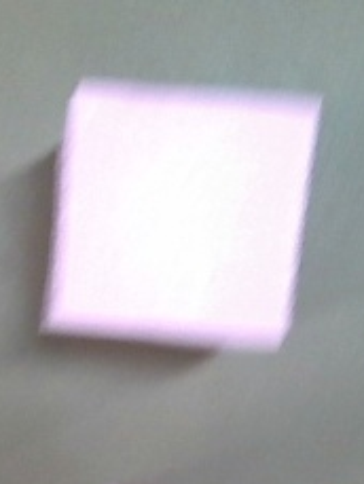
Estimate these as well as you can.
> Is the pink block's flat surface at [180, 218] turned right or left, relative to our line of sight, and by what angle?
12° right
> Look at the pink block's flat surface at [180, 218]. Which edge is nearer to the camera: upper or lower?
the lower edge
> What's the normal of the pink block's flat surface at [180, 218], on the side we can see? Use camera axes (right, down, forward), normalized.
x=0.20, y=-0.12, z=-0.97
